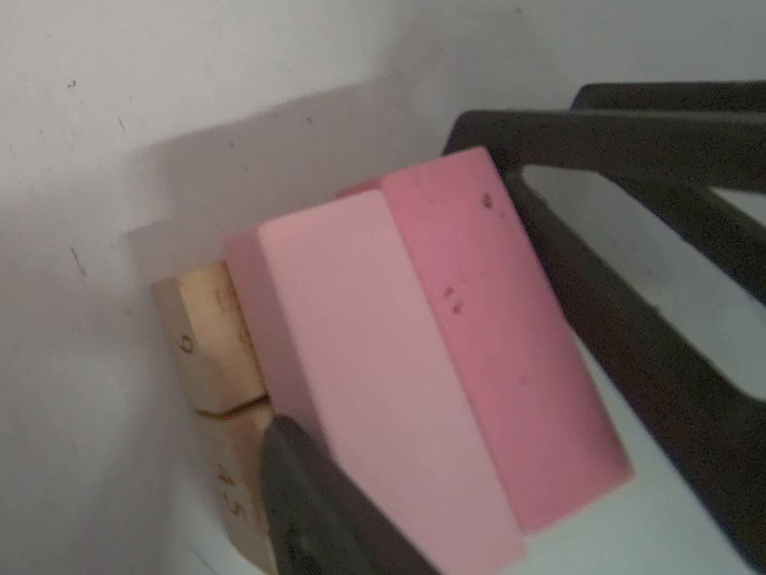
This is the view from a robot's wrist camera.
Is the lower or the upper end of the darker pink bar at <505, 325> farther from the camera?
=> the lower end
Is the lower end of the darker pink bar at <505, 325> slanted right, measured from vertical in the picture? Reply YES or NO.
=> YES
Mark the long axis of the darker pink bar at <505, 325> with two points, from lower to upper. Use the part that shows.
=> <593, 532> and <433, 160>
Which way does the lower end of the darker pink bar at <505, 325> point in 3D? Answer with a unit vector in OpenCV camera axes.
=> (0.30, 0.94, 0.13)
